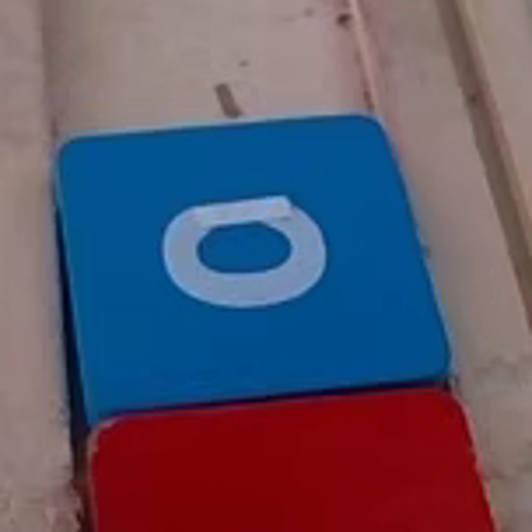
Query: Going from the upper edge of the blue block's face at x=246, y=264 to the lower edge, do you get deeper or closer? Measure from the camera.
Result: closer
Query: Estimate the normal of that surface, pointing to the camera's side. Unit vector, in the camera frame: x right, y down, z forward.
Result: (0.04, -0.64, -0.76)
